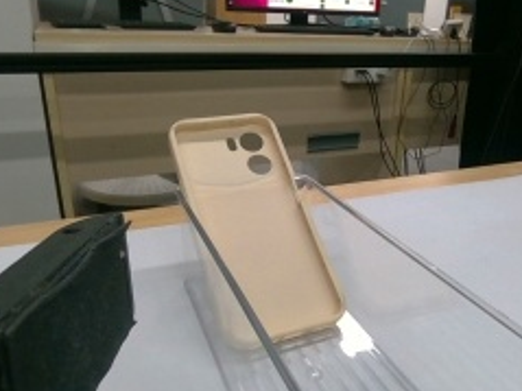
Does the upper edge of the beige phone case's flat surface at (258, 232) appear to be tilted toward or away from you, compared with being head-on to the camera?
Away from me
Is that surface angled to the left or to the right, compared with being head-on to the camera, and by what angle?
10° to the right
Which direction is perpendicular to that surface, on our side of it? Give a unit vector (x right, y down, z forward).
x=0.15, y=-0.54, z=-0.83
